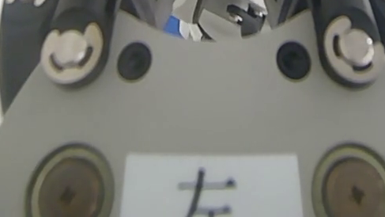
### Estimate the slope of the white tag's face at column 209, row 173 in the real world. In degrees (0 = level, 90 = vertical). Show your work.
Normal (right, down, forward): [-0.07, -0.15, -0.99]
Up: [1.00, 0.08, 0.04]
Result: 83°

